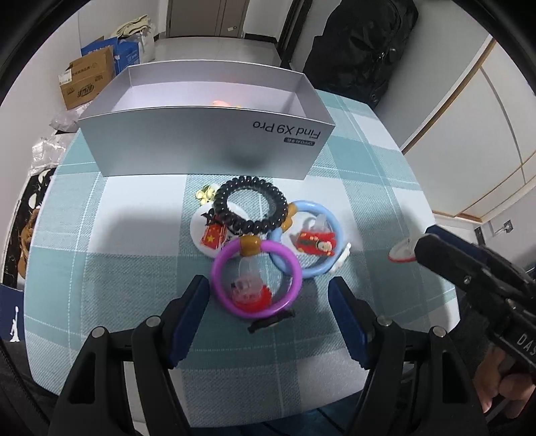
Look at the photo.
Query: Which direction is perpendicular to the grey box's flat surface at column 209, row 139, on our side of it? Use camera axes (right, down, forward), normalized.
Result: x=0.10, y=0.88, z=-0.47
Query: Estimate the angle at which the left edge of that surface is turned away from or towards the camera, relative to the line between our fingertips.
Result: Towards the camera by 6°.
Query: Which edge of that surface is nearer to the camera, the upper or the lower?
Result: The upper edge.
